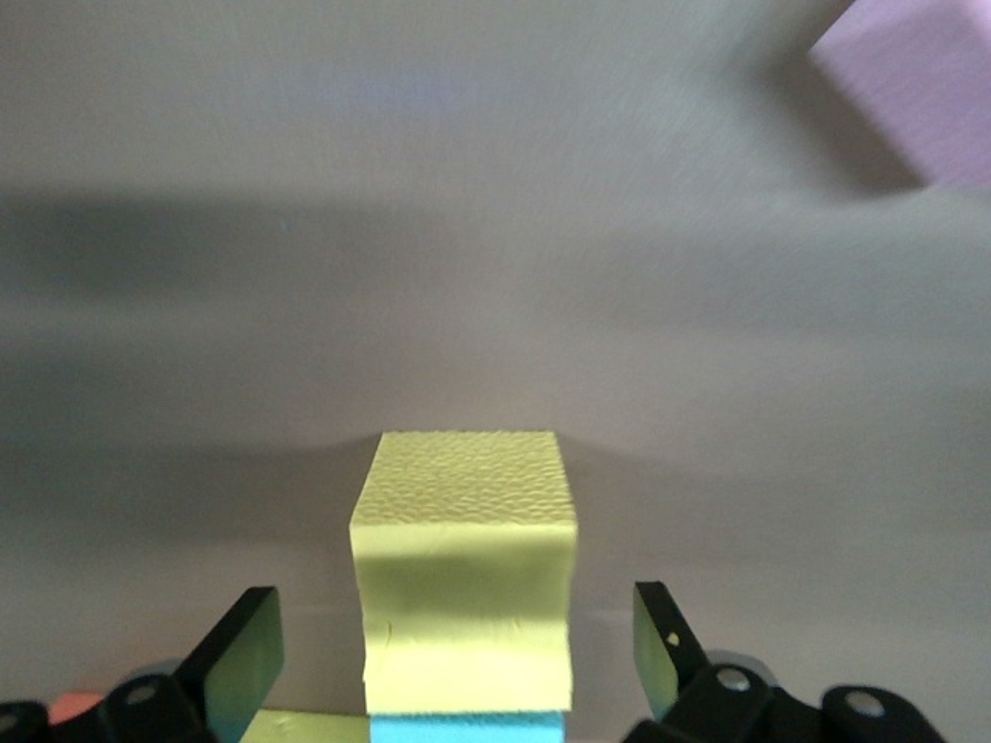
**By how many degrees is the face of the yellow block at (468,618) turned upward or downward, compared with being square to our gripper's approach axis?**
10 deg down

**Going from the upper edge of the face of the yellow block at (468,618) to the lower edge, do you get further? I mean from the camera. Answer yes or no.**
Yes

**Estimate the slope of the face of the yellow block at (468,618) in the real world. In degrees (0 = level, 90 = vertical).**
2 deg

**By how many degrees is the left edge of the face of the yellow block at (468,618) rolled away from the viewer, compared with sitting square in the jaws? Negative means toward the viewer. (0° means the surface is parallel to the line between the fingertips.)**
0

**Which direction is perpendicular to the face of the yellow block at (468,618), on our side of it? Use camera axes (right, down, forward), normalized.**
[0.01, 0.28, -0.96]

